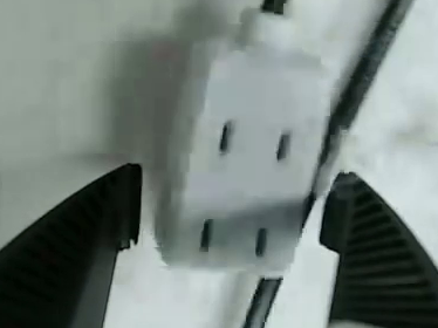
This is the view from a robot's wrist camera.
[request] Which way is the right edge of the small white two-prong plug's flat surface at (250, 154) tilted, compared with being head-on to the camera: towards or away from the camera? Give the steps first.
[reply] Normal (right, down, forward): [0.22, 0.25, -0.94]
Result: away
